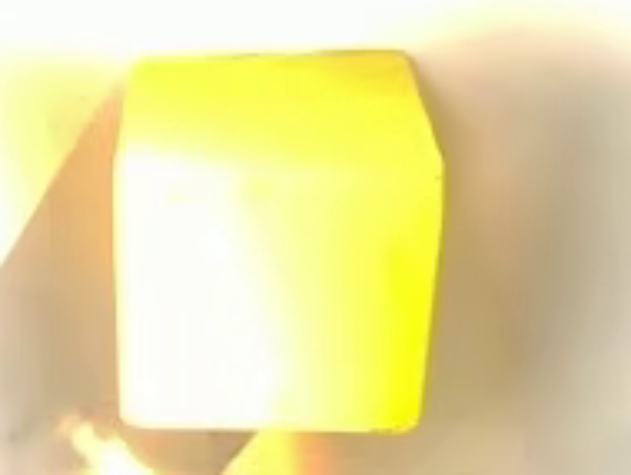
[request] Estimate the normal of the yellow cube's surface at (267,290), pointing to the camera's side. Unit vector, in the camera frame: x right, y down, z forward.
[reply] [0.08, 0.44, -0.90]
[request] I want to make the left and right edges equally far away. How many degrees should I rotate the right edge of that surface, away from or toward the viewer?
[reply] turn it toward the viewer by 3 degrees
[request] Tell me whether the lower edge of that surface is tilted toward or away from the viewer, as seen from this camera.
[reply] away
